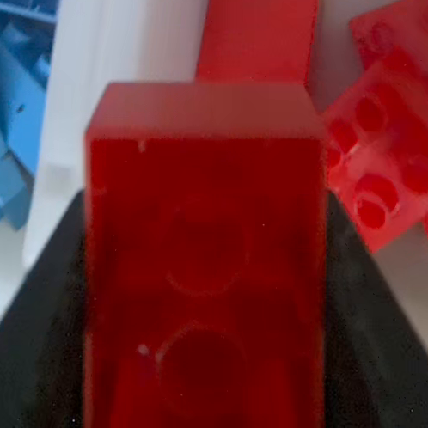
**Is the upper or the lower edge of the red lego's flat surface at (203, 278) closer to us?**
The upper edge.

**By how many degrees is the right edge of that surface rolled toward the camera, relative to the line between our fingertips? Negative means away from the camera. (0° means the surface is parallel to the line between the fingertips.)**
0

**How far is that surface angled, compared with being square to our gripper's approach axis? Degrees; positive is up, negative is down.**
30

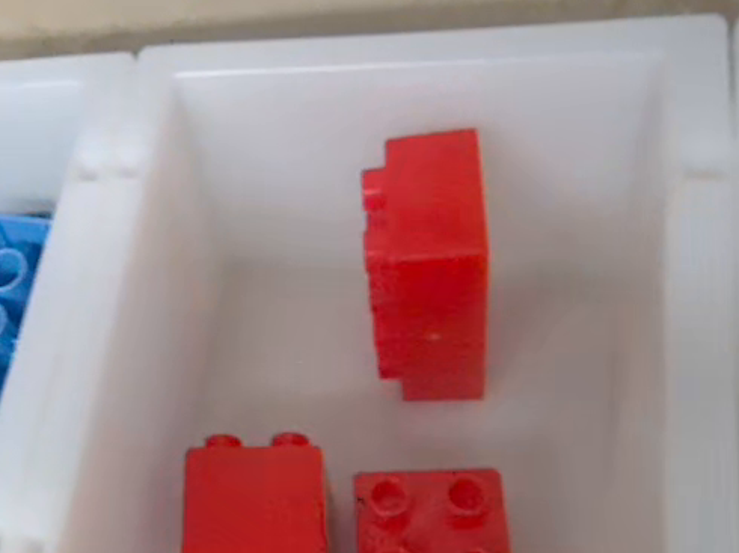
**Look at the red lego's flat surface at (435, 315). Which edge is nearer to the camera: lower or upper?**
The upper edge.

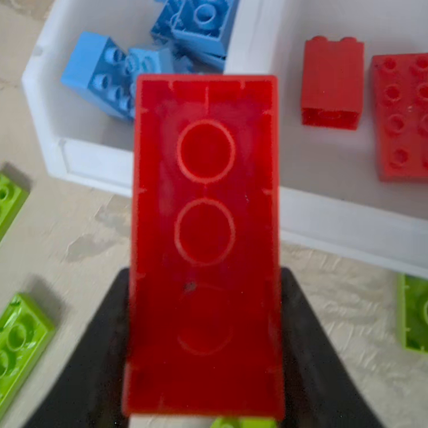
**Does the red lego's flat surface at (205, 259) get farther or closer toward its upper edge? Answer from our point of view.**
Closer.

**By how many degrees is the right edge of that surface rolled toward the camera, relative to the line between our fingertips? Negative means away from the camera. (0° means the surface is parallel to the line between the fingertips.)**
5

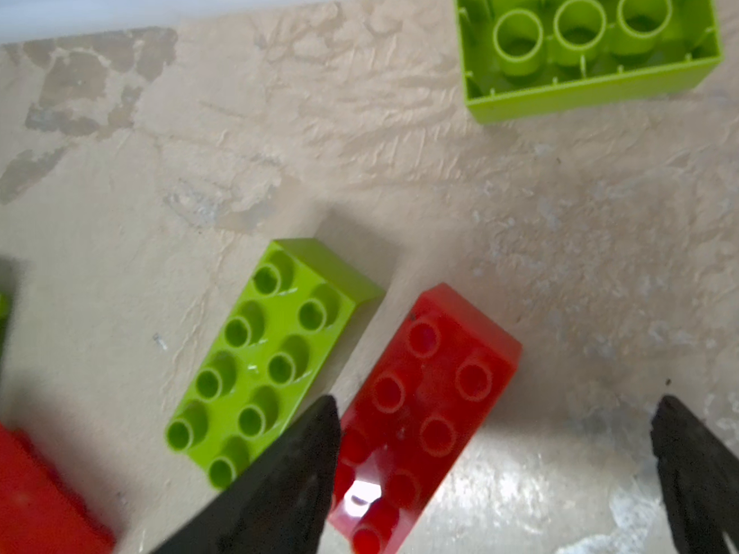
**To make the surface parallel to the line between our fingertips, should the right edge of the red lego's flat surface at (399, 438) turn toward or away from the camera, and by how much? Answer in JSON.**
{"turn": "away", "degrees": 11}

